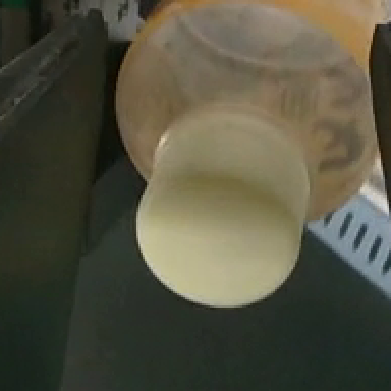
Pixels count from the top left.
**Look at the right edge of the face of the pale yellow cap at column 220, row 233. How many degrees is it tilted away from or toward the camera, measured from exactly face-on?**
Toward the camera by 7°

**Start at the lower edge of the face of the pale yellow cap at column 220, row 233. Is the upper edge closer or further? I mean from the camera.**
Closer

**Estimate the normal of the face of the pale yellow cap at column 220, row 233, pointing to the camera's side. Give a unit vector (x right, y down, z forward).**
[-0.13, 0.45, -0.88]

